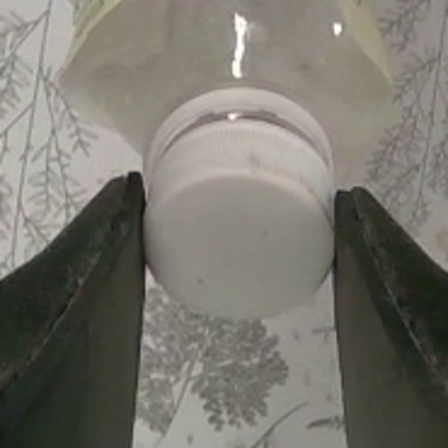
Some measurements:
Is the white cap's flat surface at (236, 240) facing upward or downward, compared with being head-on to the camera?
Downward
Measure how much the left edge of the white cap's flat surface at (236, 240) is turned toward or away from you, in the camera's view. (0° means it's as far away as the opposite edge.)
Away from me by 6 degrees
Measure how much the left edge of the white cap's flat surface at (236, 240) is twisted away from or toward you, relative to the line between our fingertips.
Away from me by 4 degrees
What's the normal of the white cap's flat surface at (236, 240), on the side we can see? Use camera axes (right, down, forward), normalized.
x=-0.10, y=0.56, z=-0.82
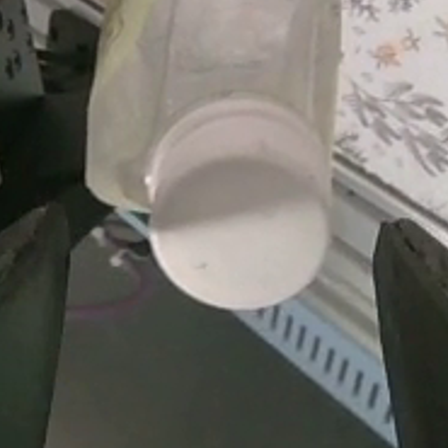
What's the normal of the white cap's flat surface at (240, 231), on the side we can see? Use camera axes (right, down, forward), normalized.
x=-0.06, y=0.38, z=-0.92
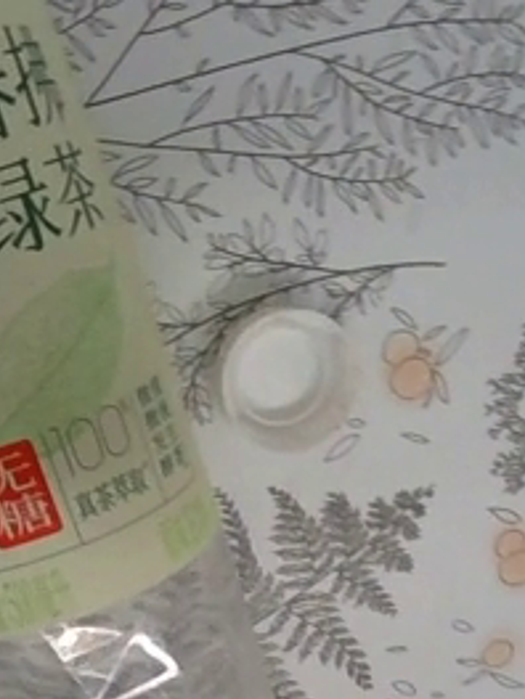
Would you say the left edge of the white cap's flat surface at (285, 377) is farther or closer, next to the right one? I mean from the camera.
Closer
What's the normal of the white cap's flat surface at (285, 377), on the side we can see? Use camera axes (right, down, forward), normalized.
x=0.21, y=0.29, z=-0.93
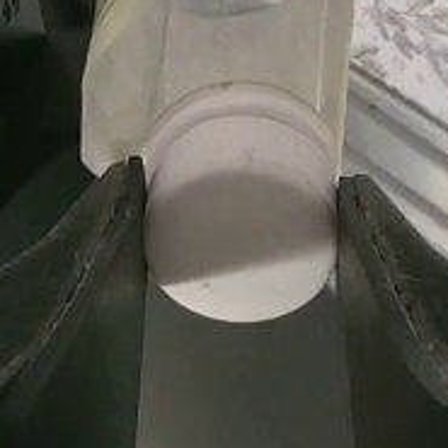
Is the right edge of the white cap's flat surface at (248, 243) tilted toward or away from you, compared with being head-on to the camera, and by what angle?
Away from me by 3 degrees
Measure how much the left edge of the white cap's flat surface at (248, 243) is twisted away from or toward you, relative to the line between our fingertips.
Toward me by 3 degrees
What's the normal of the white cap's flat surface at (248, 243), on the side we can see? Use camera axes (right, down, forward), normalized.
x=0.02, y=0.48, z=-0.88
